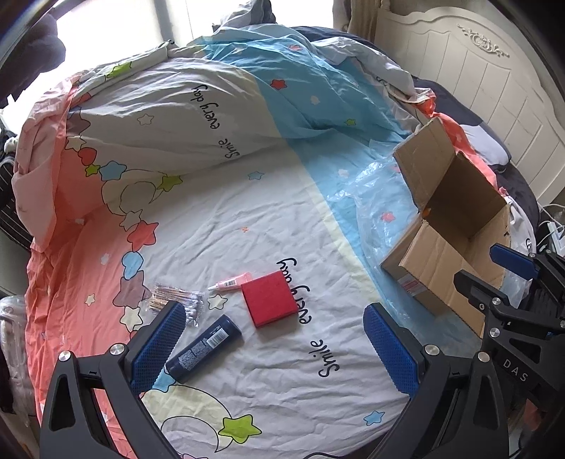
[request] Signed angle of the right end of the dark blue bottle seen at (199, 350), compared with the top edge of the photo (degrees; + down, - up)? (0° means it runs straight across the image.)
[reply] -39
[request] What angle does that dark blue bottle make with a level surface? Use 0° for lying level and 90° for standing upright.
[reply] 1 degree
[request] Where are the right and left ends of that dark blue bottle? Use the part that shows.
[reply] (233, 322) and (165, 377)
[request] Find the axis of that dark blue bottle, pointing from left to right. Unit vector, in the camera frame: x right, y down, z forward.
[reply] [0.72, -0.59, 0.37]
